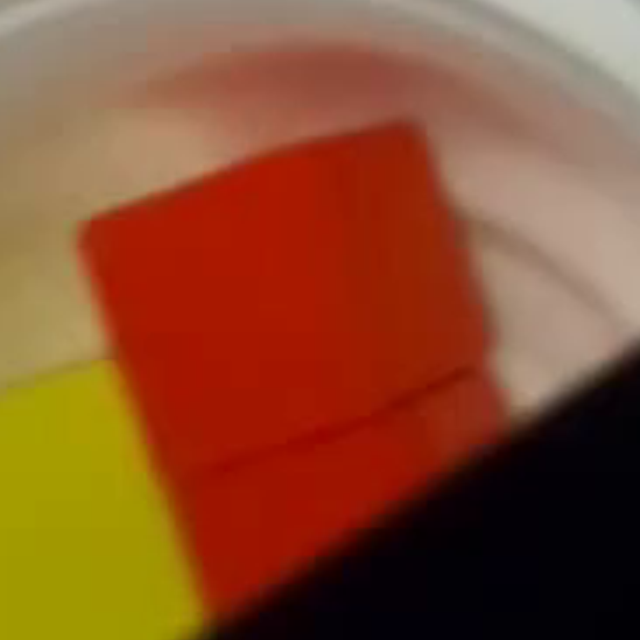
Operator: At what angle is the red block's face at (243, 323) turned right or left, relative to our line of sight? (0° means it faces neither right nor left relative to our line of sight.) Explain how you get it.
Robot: Normal (right, down, forward): (-0.19, -0.08, -0.98)
Result: Left by 13 deg.
